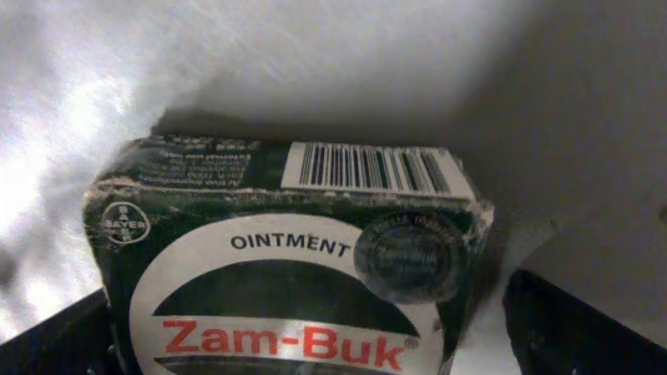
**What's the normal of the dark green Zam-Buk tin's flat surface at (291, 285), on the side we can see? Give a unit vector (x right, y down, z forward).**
x=-0.01, y=0.42, z=-0.91

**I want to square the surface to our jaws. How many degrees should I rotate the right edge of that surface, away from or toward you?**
Turn it 1° away from me

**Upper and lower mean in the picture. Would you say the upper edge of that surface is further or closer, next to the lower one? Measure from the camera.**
Closer

